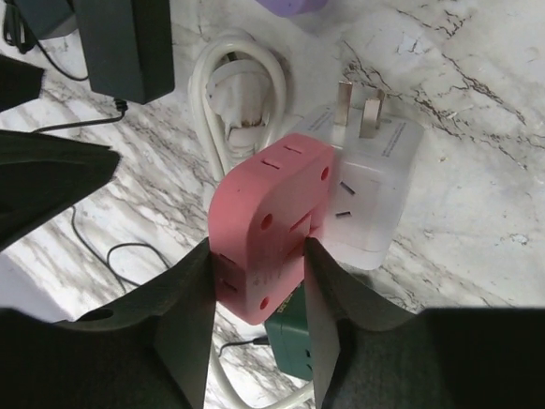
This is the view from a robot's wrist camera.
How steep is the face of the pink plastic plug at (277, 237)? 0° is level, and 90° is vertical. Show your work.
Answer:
Normal (right, down, forward): [0.79, 0.38, -0.48]
Up: [-0.46, 0.51, -0.73]
Result: 80°
